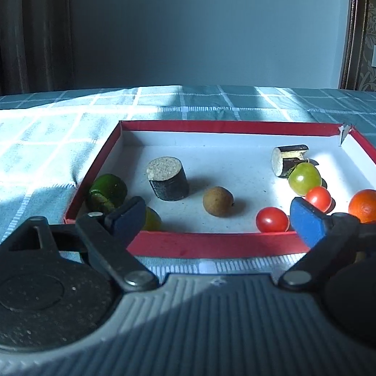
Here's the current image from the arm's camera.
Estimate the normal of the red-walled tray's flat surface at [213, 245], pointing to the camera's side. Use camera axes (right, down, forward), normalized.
(-0.03, 0.69, -0.72)

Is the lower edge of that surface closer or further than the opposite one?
further

